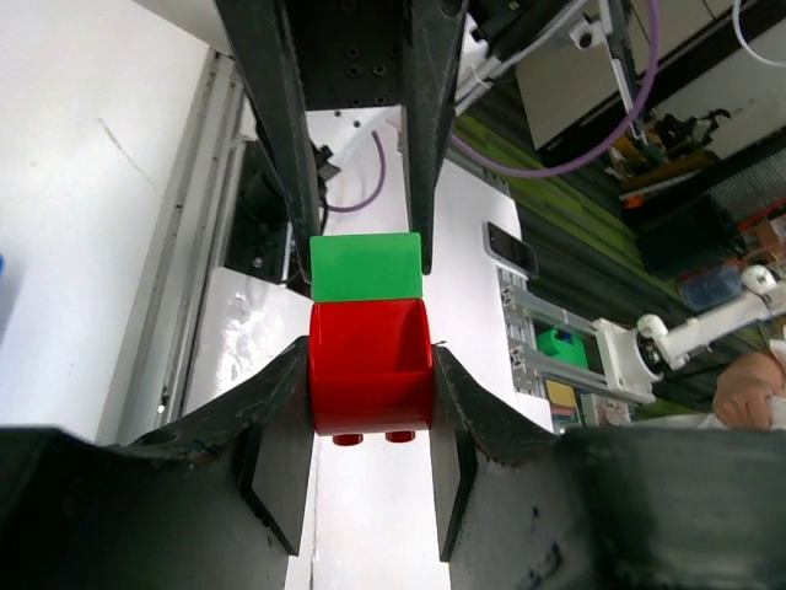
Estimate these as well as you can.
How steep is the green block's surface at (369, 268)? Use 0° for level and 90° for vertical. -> 45°
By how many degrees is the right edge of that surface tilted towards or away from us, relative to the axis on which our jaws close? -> away by 4°
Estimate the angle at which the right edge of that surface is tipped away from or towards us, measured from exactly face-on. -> away by 1°
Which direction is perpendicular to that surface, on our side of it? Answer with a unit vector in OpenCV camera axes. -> [0.06, 0.03, -1.00]
